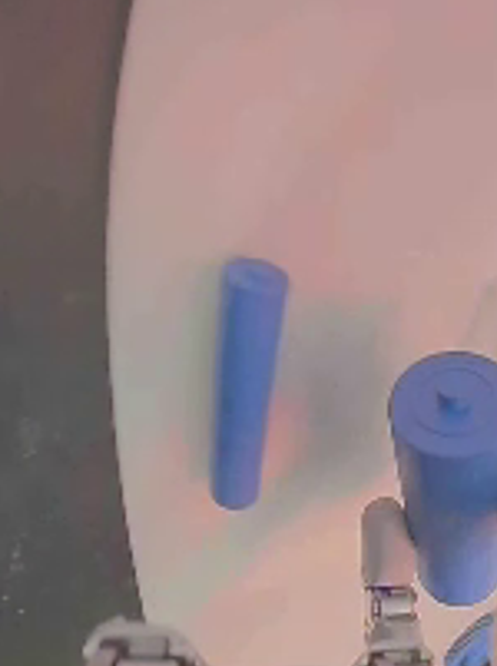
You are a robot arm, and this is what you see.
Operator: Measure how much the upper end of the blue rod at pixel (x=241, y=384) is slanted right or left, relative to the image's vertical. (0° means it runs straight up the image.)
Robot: Right by 5°.
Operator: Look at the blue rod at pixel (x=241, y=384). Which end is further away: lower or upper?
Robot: Lower.
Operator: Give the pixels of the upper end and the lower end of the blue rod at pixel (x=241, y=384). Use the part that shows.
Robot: (x=255, y=258) and (x=234, y=508)
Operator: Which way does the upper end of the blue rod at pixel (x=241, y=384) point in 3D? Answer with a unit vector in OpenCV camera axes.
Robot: [0.10, -0.91, -0.41]
